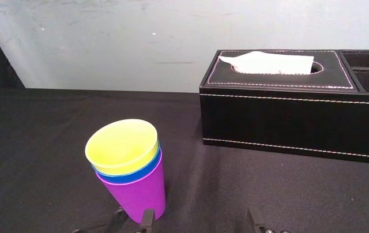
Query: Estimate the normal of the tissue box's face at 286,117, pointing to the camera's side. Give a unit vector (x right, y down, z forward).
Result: [-0.30, 0.58, -0.76]
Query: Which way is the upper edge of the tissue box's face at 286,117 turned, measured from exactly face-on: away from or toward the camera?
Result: Toward the camera.
